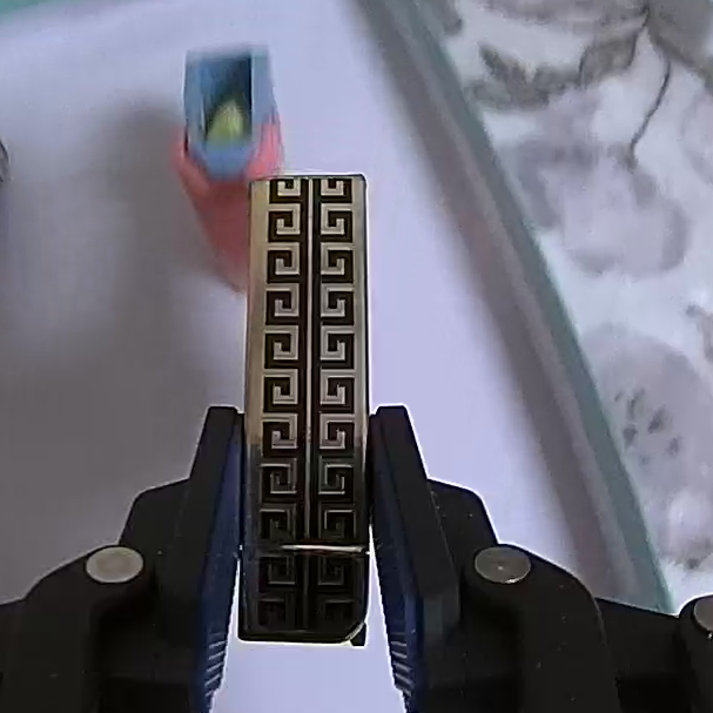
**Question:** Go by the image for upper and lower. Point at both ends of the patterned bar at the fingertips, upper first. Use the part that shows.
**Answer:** (312, 174) and (301, 643)

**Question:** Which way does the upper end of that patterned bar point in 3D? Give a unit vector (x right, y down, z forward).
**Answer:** [0.01, -0.99, 0.13]

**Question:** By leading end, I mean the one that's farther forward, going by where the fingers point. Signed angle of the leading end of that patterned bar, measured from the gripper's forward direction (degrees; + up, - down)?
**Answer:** 59

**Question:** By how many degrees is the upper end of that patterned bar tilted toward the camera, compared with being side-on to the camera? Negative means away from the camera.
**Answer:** -3

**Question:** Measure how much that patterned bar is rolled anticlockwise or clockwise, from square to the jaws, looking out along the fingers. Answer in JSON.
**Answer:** {"direction": "clockwise", "degrees": 2}

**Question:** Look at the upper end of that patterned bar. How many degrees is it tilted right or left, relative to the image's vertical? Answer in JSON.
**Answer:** {"direction": "right", "degrees": 1}

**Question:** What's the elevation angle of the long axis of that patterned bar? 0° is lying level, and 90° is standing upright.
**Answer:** 9°

